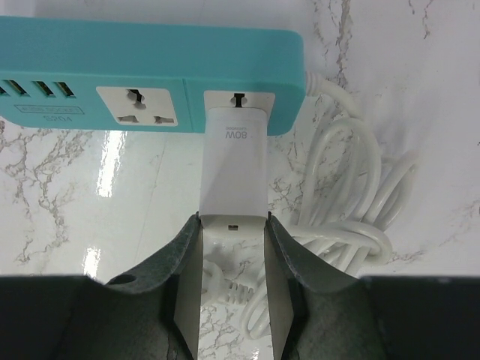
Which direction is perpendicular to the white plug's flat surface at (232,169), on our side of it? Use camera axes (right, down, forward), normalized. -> x=-0.01, y=-0.26, z=-0.97
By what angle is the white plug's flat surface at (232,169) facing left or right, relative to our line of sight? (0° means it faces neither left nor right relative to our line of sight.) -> Left by 2°
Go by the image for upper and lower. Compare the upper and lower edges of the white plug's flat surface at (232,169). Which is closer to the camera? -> The lower edge
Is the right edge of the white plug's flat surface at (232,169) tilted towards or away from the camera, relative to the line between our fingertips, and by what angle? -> Towards the camera by 1°
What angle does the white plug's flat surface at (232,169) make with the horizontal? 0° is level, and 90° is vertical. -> 38°
